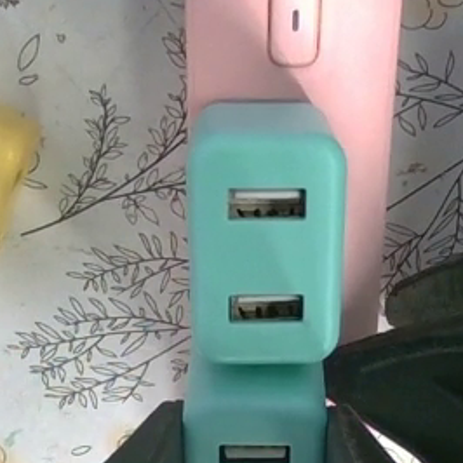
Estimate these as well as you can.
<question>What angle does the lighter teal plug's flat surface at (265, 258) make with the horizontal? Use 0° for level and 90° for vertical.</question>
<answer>3°.</answer>
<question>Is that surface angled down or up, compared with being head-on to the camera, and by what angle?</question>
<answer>Down by 16°.</answer>
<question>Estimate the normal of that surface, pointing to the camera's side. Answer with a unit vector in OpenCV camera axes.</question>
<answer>(-0.01, 0.24, -0.97)</answer>
